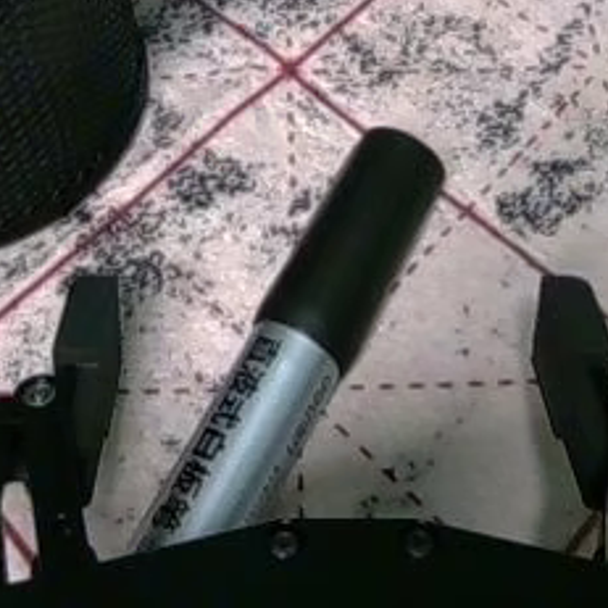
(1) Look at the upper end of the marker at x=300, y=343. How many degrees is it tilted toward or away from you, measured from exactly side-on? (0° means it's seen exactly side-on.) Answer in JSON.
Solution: {"direction": "away", "degrees": 21}
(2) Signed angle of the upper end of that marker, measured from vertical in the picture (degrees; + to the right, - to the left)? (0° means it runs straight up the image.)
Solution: 29
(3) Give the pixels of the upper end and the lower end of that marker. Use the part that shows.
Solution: x=413, y=138 and x=173, y=573
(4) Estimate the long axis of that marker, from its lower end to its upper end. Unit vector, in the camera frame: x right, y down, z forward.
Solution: x=0.47, y=-0.80, z=0.37
